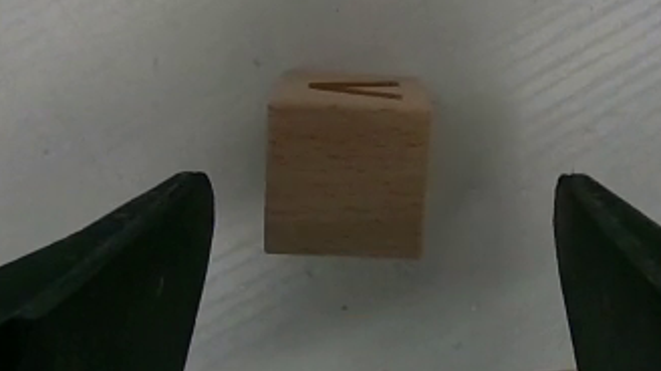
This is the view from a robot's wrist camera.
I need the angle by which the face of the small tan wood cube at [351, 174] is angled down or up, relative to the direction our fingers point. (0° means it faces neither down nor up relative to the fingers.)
34° up.

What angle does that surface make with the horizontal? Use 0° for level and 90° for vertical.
4°.

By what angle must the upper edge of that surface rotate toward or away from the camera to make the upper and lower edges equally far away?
Turn it 20° away from the camera.

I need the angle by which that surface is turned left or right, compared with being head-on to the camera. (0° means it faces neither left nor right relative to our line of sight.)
1° left.

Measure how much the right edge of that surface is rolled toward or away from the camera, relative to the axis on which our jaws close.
2° away from the camera.

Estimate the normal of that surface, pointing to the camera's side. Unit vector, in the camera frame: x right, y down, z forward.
[-0.05, 0.35, -0.94]

